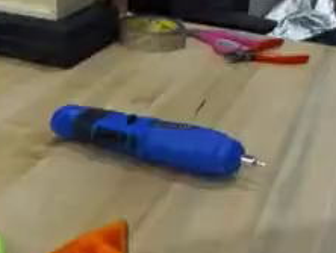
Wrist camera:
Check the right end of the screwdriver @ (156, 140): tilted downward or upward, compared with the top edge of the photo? Down.
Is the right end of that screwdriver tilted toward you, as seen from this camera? Yes.
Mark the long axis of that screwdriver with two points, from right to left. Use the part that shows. (263, 166) and (51, 115)
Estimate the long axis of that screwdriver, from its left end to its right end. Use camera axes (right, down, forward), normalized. x=0.92, y=0.21, z=-0.33
